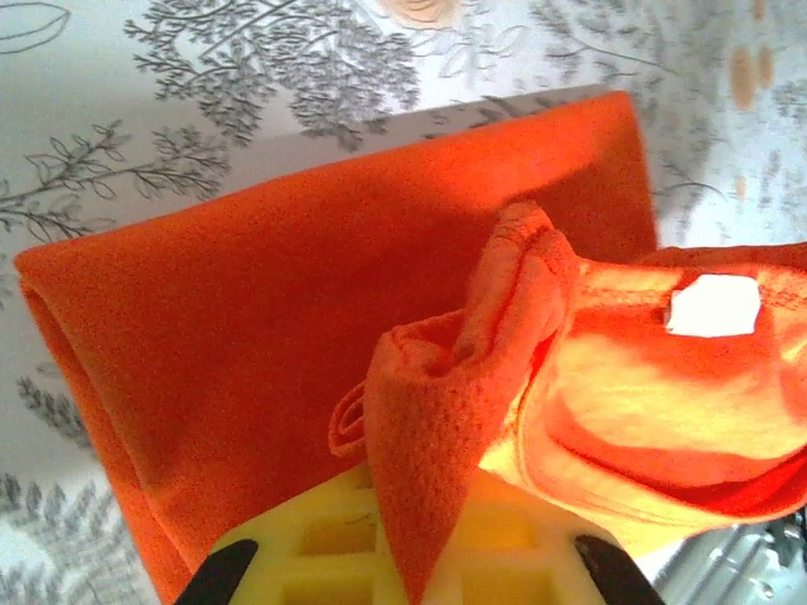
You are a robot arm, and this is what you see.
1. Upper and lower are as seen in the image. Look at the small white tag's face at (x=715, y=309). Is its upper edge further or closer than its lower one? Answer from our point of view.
Closer
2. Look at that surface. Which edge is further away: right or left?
Right
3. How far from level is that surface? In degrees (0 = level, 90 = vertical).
31 deg
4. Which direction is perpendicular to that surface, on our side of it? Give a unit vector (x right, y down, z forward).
x=0.10, y=0.24, z=-0.96
